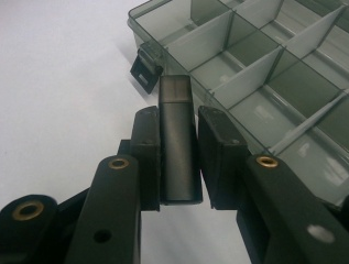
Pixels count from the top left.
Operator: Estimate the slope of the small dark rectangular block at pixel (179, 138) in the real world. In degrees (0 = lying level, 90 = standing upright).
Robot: 5 deg
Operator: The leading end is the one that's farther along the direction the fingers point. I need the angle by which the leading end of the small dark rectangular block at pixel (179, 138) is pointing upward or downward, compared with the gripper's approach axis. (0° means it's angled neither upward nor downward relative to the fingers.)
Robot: up by 41 deg
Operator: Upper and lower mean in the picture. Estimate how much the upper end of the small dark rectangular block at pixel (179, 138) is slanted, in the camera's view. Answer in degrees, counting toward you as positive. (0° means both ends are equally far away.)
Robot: -31
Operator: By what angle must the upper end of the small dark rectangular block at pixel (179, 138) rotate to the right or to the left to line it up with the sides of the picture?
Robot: turn it right by 3 deg
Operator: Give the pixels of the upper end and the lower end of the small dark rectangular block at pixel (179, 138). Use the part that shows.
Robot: (175, 74) and (183, 204)
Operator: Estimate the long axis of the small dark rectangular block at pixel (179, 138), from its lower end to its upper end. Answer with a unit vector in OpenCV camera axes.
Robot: [-0.04, -0.86, 0.51]
